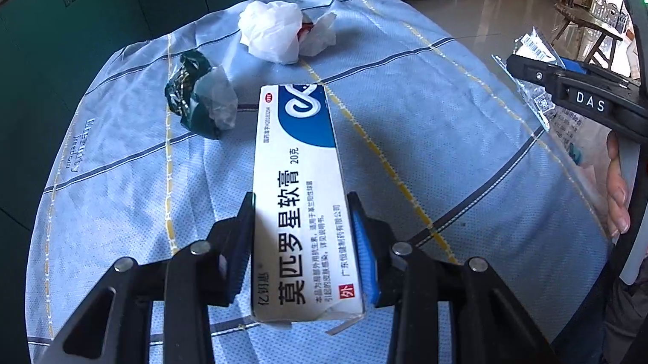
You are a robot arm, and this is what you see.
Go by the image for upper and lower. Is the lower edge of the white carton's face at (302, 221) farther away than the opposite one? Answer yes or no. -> no
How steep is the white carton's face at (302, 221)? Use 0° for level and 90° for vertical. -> 4 deg
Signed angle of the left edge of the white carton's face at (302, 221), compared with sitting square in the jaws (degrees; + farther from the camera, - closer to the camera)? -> 3
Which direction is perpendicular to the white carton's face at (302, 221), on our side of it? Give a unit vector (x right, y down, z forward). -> (0.03, -0.55, -0.83)
